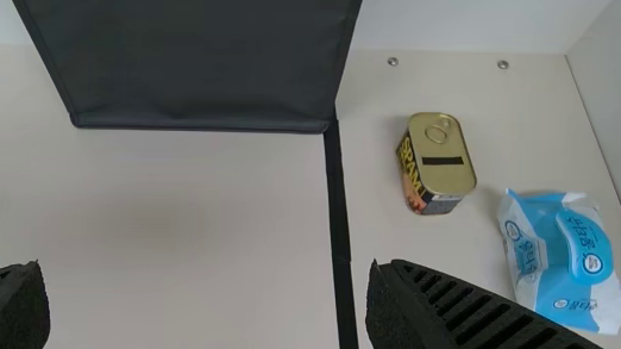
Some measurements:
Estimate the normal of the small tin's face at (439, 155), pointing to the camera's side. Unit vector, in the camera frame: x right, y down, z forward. (0.11, -0.55, -0.83)
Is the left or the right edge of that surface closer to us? the left edge
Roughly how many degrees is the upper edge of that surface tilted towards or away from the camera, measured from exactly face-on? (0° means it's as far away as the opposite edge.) away from the camera by 37°
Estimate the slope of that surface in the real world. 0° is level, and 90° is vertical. 2°
